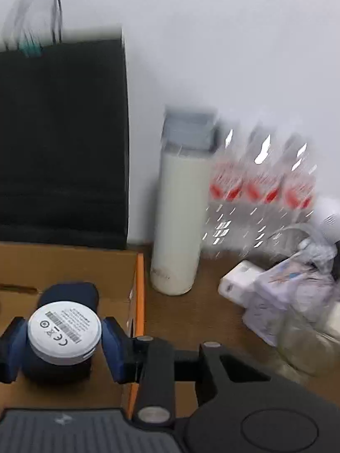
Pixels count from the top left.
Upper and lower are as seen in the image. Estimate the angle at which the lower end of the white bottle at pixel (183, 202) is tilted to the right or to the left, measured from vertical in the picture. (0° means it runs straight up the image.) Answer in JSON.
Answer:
{"direction": "left", "degrees": 7}
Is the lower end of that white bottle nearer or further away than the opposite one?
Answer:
Further away
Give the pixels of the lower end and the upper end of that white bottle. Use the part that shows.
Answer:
(168, 295) and (190, 109)
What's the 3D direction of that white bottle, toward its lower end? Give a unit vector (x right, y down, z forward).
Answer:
(-0.12, 0.90, 0.42)
